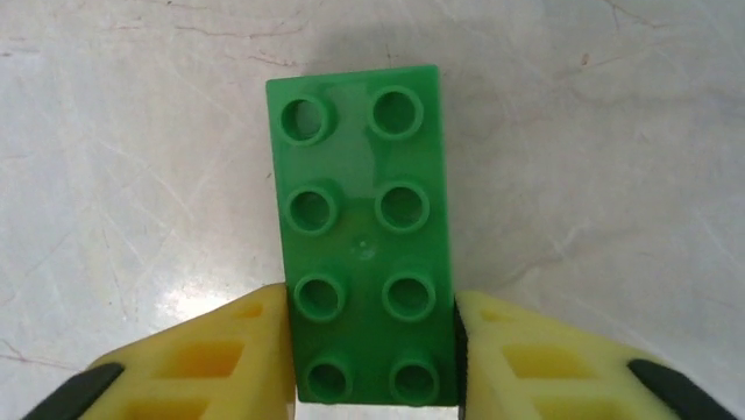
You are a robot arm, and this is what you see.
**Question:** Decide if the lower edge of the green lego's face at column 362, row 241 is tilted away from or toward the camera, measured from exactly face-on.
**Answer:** Away

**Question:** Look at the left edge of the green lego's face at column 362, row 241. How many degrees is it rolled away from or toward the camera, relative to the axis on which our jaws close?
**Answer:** 7° away

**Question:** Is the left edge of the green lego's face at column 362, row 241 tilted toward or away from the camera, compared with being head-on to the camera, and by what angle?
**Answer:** 8° away

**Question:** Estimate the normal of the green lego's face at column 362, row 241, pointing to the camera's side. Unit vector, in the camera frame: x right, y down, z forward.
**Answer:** (-0.11, 0.24, -0.96)

